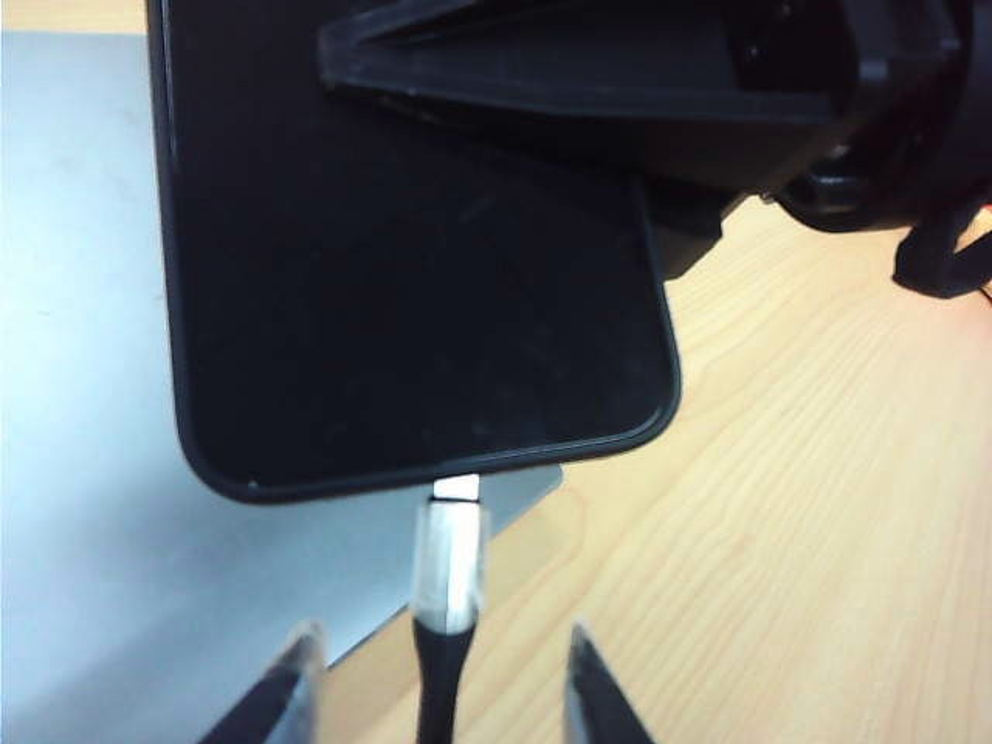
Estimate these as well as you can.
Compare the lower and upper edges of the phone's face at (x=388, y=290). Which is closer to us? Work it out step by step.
Normal (right, down, forward): [0.16, -0.22, -0.96]
Result: Lower
